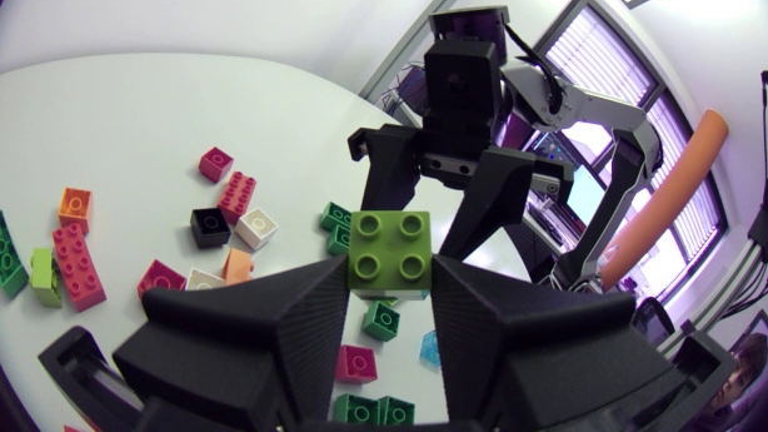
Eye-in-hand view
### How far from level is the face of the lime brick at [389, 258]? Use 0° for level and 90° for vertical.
45 degrees

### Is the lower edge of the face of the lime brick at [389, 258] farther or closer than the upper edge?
Closer

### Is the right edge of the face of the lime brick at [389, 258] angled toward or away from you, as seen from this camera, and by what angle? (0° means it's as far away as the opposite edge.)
3 degrees toward

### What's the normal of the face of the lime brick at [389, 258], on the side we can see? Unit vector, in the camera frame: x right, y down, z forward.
[-0.06, -0.46, -0.88]

